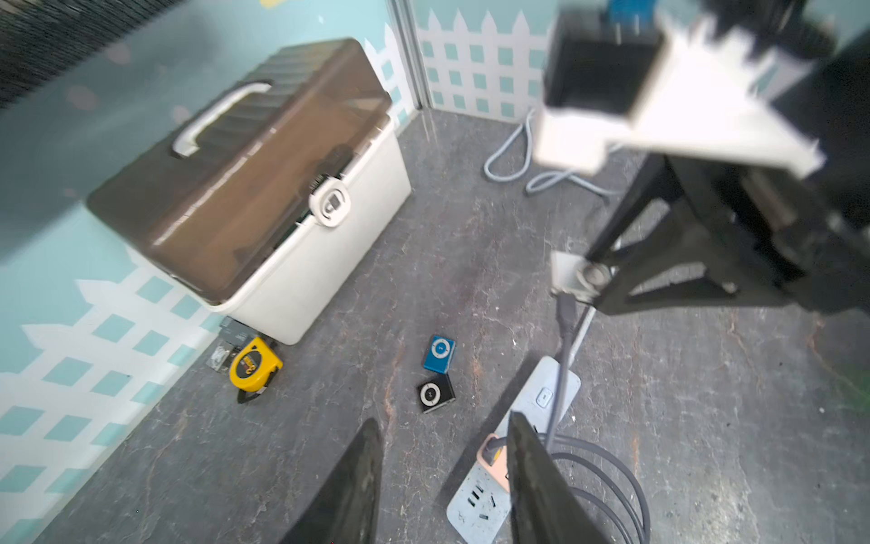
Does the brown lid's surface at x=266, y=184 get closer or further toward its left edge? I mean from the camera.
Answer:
Closer
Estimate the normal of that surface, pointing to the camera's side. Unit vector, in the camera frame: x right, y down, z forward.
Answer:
[0.77, 0.26, -0.58]
